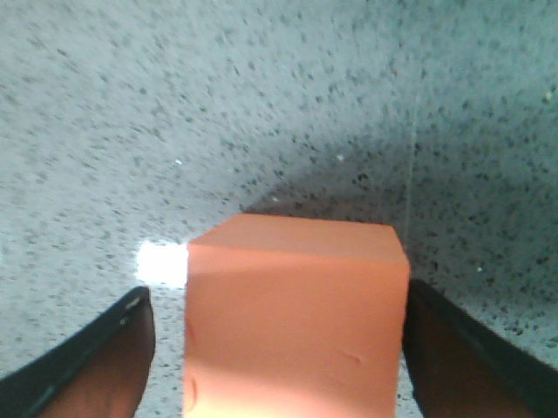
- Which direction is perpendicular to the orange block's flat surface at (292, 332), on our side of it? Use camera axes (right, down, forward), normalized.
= (-0.16, 0.17, -0.97)
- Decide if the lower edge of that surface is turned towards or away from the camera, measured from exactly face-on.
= Away
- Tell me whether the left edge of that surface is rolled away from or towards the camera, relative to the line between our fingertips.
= Away
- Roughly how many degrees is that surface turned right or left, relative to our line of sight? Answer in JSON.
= {"direction": "left", "degrees": 8}
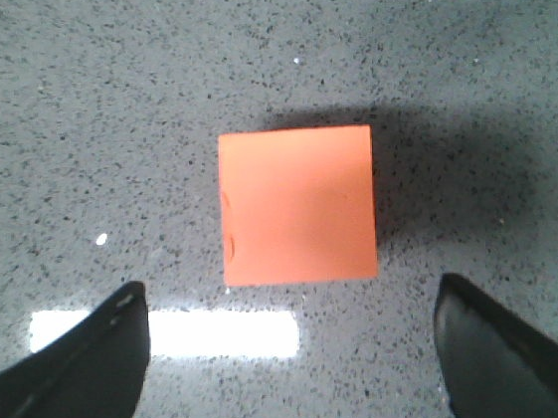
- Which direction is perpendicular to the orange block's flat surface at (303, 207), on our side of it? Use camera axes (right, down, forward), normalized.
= (-0.08, 0.00, -1.00)
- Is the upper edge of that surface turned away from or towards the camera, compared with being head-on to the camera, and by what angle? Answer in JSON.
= {"direction": "none", "degrees": 0}
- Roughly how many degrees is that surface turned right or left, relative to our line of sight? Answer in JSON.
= {"direction": "left", "degrees": 2}
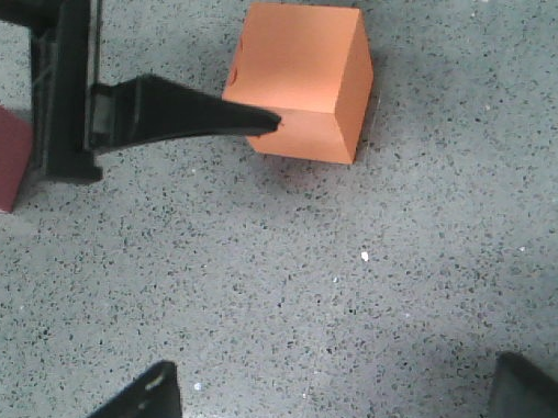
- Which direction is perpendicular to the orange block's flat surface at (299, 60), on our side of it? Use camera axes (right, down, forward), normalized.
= (-0.28, -0.32, -0.91)
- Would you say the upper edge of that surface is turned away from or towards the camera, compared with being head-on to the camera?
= Away
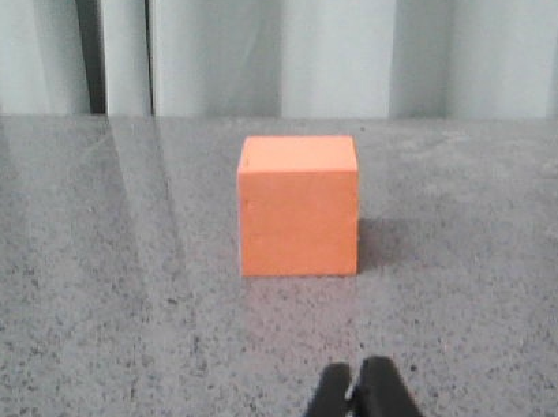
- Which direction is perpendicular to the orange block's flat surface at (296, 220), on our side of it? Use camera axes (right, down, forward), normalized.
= (-0.02, 0.38, -0.92)
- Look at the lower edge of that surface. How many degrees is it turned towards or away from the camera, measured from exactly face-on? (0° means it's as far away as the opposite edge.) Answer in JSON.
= {"direction": "away", "degrees": 23}
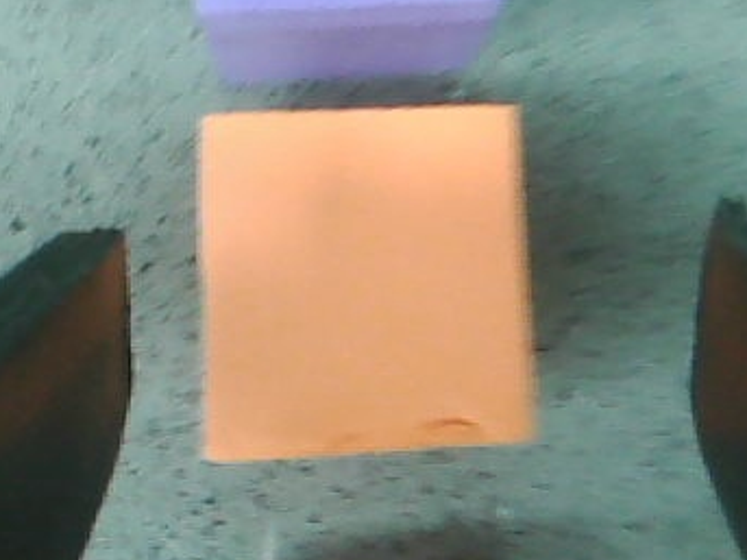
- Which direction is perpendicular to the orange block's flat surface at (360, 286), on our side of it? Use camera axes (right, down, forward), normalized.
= (0.02, -0.03, -1.00)
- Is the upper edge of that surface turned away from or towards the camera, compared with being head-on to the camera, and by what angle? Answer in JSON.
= {"direction": "away", "degrees": 1}
